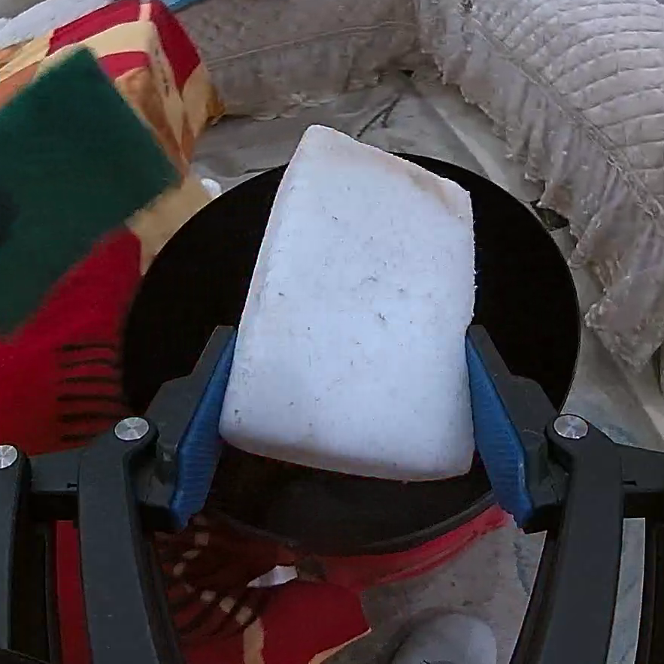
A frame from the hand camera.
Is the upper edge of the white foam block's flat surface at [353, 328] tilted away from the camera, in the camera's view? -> yes
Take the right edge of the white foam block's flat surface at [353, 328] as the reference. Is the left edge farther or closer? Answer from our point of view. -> closer
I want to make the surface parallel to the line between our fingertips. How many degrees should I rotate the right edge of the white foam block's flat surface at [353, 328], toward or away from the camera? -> turn it 20° toward the camera
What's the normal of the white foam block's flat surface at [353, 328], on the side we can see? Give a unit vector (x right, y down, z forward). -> (0.34, -0.34, -0.88)
